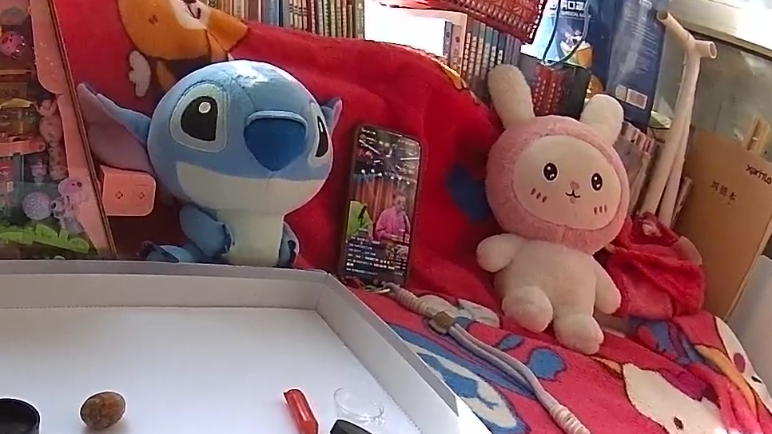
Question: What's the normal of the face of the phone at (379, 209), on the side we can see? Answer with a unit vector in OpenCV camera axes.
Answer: x=0.50, y=-0.05, z=-0.87

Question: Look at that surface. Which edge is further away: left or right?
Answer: right

